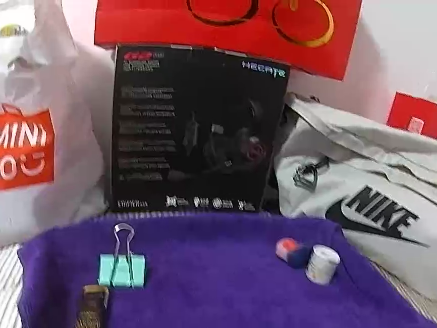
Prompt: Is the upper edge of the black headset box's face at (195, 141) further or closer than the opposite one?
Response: Closer.

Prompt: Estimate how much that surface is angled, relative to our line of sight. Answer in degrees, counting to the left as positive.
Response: -8

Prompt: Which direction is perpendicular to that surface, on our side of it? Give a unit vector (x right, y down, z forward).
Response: x=0.21, y=0.27, z=-0.94

